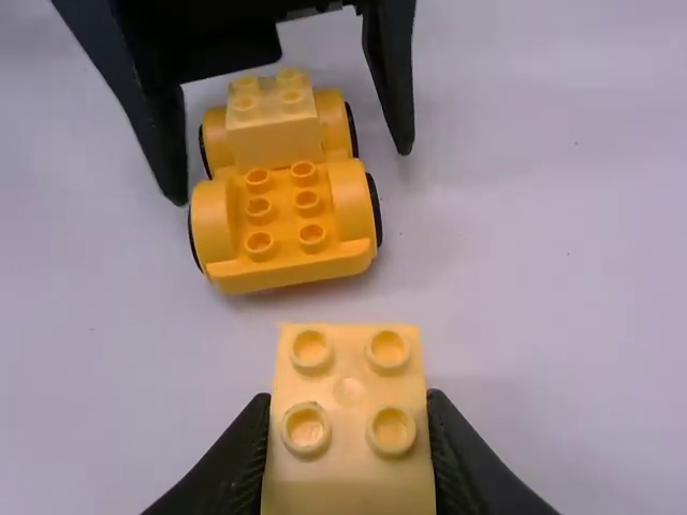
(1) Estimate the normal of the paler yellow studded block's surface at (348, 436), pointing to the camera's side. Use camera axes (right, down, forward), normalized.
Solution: x=0.00, y=-0.59, z=-0.80
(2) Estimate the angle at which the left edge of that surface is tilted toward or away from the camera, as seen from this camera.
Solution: toward the camera by 1°
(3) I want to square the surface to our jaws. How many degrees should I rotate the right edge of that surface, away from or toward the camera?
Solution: turn it toward the camera by 1°
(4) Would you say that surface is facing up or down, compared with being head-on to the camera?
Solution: up
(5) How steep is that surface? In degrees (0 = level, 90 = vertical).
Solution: 7°
